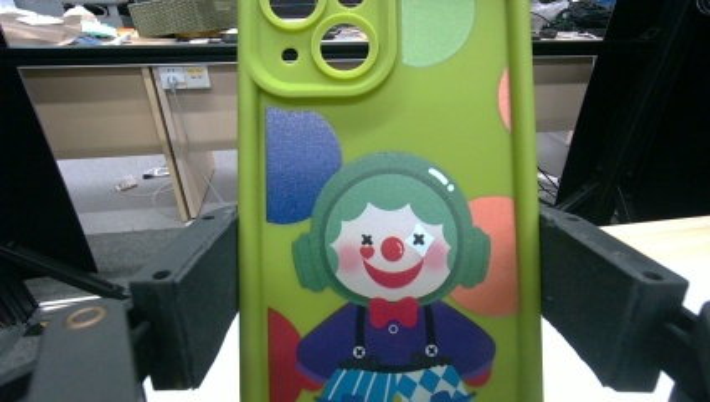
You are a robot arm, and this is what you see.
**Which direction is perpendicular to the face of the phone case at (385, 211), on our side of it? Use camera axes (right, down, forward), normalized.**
x=0.03, y=-0.02, z=-1.00

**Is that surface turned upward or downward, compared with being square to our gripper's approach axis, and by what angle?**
19 deg upward

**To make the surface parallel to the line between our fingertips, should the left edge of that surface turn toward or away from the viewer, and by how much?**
turn it 2 deg away from the viewer

